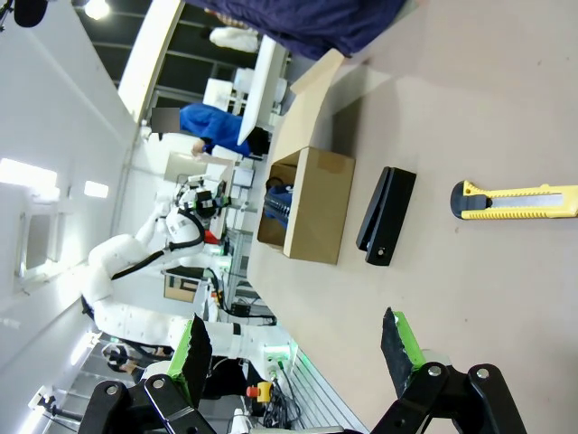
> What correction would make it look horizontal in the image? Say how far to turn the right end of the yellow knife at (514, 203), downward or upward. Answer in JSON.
{"turn": "none", "degrees": 0}
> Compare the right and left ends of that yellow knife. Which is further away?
left
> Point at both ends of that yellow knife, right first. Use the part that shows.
(577, 203) and (450, 204)
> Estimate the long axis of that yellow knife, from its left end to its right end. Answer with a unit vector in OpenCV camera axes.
[0.34, 0.01, -0.94]
